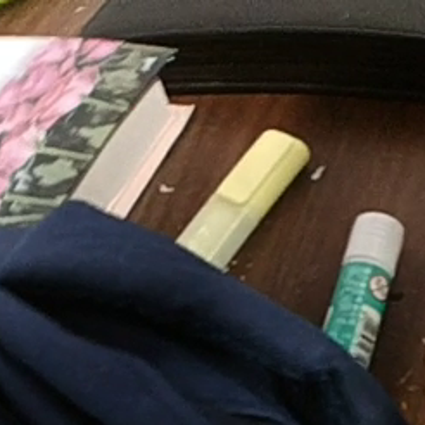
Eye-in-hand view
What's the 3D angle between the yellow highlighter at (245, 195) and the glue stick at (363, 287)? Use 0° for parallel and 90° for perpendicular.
18 deg
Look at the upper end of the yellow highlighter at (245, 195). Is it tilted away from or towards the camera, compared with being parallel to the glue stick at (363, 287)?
Towards
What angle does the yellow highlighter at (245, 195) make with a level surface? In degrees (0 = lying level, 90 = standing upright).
2 deg
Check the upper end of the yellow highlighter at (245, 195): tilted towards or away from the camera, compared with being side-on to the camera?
Away
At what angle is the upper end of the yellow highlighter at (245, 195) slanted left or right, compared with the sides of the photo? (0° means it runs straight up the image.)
39 deg right
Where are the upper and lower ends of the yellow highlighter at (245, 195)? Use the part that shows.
(295, 135) and (196, 256)
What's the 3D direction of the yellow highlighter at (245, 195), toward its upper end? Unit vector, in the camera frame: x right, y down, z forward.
[0.58, -0.74, 0.34]
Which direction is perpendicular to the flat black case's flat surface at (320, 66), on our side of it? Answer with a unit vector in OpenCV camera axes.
[-0.24, 0.69, -0.69]
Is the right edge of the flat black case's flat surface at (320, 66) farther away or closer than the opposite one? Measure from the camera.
Closer
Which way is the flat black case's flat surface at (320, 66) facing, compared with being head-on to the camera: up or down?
Down
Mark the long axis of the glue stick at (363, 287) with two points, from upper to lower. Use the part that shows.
(384, 212) and (342, 362)
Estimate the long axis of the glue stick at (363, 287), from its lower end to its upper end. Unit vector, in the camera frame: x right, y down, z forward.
[0.34, -0.78, 0.53]
